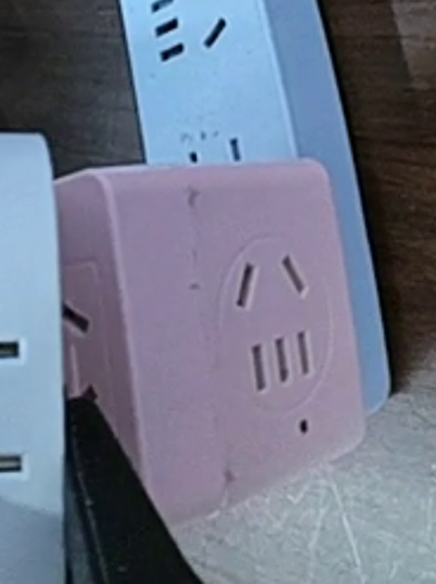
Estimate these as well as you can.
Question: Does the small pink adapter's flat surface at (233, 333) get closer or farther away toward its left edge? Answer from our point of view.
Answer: Closer

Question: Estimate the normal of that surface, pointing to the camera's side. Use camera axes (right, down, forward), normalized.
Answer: x=0.74, y=-0.09, z=-0.67

